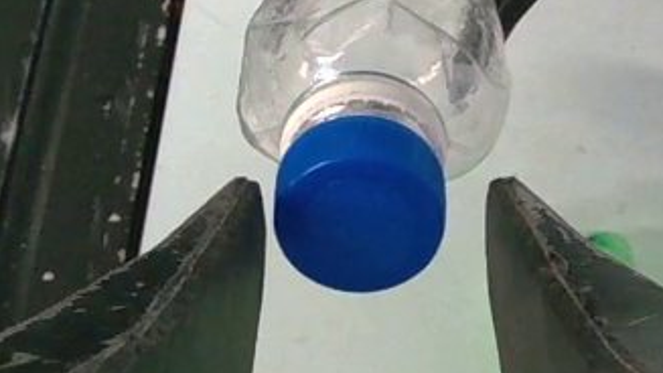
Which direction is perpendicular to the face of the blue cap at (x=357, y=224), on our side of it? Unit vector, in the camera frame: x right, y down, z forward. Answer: (-0.07, 0.50, -0.86)
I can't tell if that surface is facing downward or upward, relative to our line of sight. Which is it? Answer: down
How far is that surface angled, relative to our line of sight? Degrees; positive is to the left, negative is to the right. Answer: 3
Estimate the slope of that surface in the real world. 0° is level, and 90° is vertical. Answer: 43 degrees
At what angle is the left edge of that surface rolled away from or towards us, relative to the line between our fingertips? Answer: 1 degree away
